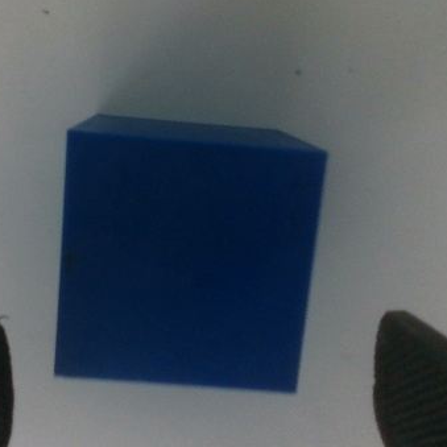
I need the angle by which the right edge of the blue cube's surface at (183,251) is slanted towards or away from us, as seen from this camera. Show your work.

Normal (right, down, forward): x=0.11, y=0.25, z=-0.96
Result: Away from us by 3°

